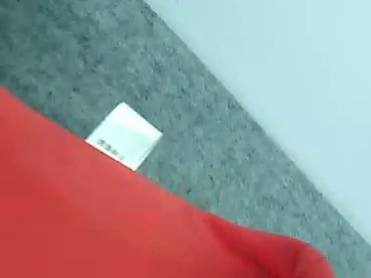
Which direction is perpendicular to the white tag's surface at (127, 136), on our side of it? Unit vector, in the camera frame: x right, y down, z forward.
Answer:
(0.41, -0.46, -0.79)
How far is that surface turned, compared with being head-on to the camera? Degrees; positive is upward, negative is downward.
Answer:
29
